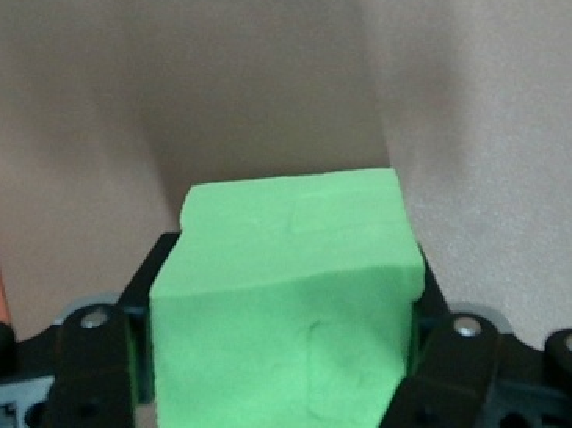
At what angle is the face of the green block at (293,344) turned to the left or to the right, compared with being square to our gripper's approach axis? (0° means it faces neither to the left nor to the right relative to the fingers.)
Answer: 4 degrees right.
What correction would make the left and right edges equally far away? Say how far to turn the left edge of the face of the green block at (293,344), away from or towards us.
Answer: Turn it 1 degree away from us.
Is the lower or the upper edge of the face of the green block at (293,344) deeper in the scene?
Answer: Lower.
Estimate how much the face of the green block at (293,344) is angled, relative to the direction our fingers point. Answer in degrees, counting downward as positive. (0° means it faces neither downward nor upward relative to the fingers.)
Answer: 3
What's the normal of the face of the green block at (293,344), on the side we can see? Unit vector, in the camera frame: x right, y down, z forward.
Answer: [0.00, 0.39, -0.92]
